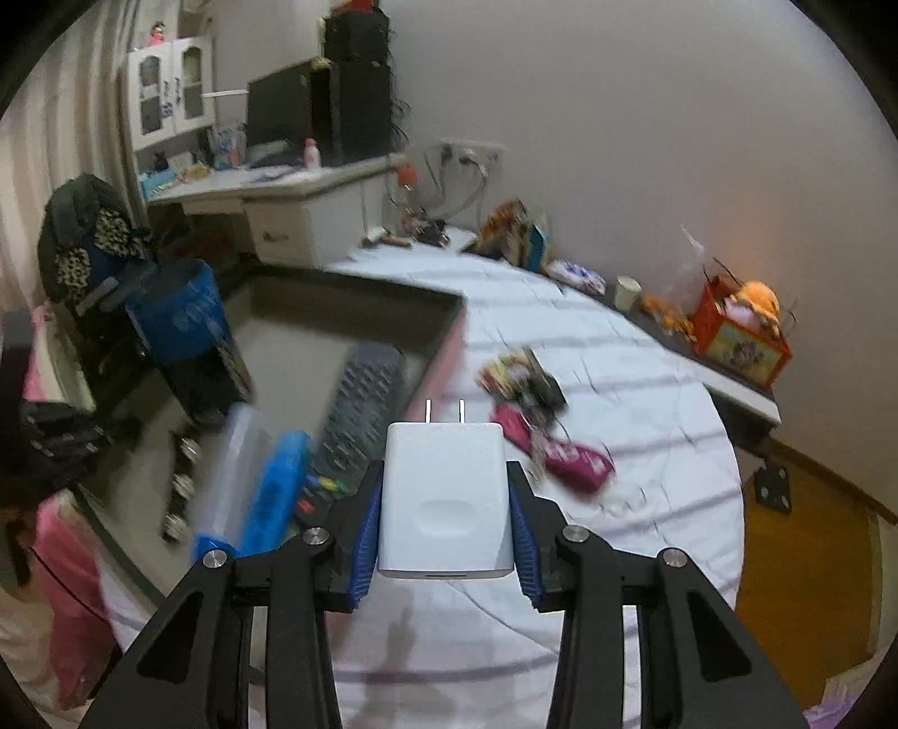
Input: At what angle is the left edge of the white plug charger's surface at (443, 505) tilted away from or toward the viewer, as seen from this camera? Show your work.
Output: Normal (right, down, forward): [0.02, -0.64, -0.77]
Result: 0°.
